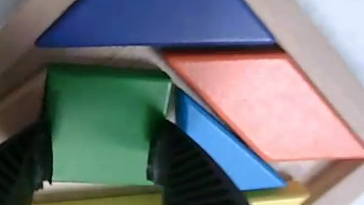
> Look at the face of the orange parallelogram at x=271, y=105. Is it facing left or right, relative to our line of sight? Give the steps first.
Normal (right, down, forward): (0.18, 0.54, -0.82)
Result: Right
